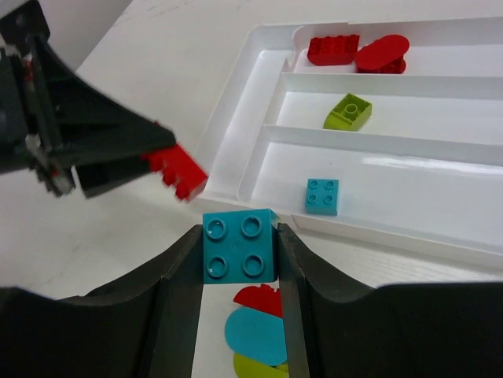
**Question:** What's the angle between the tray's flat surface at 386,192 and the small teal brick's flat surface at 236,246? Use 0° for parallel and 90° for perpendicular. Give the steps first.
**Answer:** Normal (right, down, forward): (-0.30, -0.44, -0.85)
Other normal: (-0.16, -0.18, -0.97)
Result: 18°

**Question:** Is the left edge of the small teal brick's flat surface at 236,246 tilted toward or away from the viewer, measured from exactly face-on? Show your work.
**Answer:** Normal (right, down, forward): (-0.16, -0.18, -0.97)
Result: away

